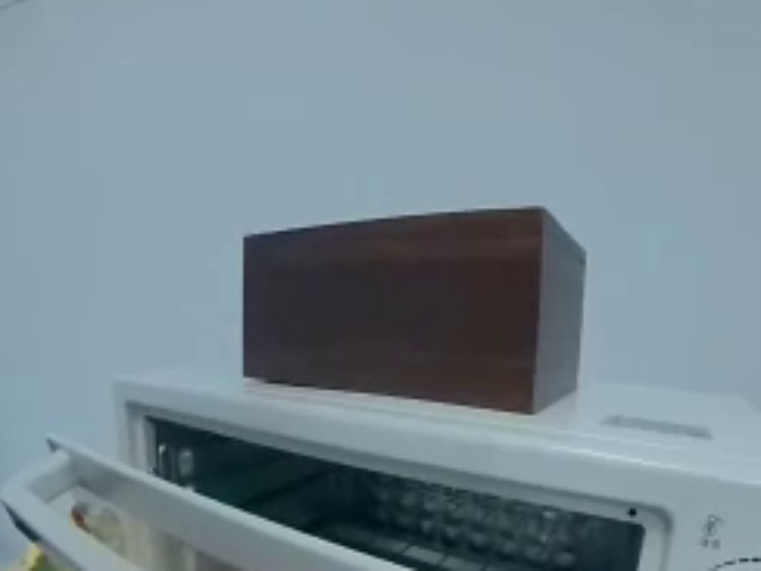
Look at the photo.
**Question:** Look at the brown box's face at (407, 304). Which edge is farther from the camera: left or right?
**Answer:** Left.

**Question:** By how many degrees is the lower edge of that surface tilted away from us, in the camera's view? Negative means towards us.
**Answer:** -6

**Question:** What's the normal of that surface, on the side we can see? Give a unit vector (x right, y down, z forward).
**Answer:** (-0.54, -0.11, -0.83)

